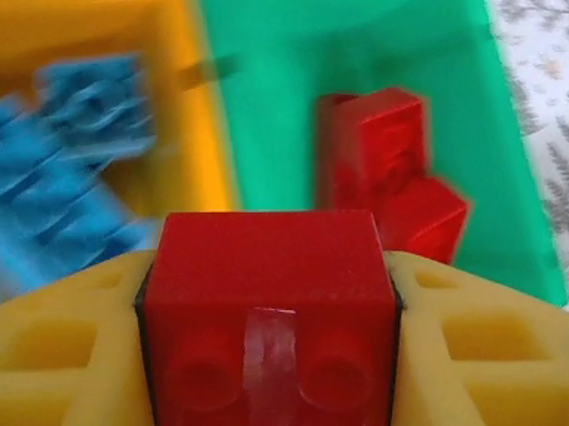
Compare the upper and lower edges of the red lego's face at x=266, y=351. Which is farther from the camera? Lower.
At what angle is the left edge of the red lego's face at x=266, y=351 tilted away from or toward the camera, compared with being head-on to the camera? 3 degrees away.
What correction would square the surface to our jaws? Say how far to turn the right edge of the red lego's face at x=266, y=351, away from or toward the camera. Turn it 3 degrees away from the camera.
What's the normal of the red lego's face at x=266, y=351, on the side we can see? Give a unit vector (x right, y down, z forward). x=-0.01, y=0.39, z=-0.92
